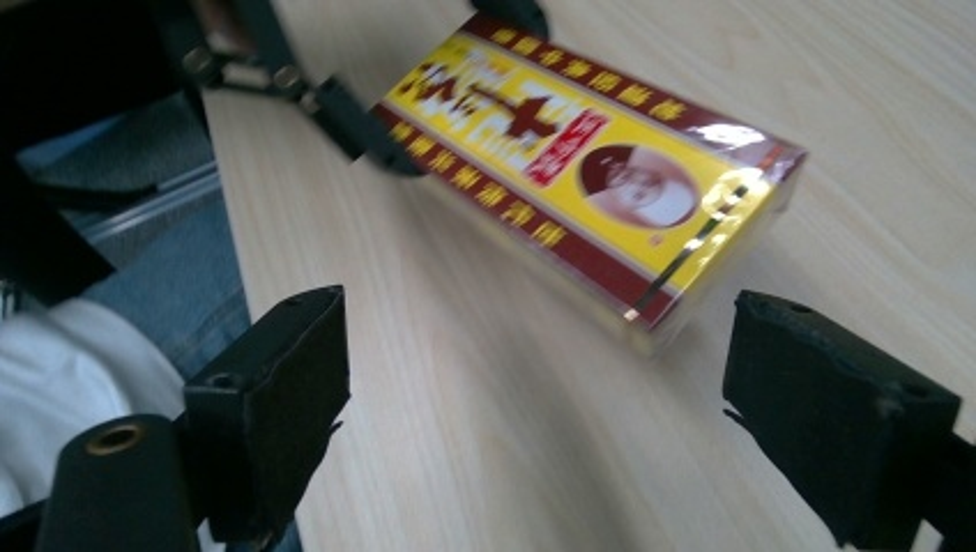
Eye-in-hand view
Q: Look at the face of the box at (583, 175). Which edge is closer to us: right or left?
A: right
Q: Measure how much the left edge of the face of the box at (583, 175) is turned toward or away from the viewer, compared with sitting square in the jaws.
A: 17 degrees away
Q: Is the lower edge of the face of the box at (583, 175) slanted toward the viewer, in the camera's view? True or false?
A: true
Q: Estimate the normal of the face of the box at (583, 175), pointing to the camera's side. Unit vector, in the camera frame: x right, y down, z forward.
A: x=-0.28, y=-0.43, z=-0.86
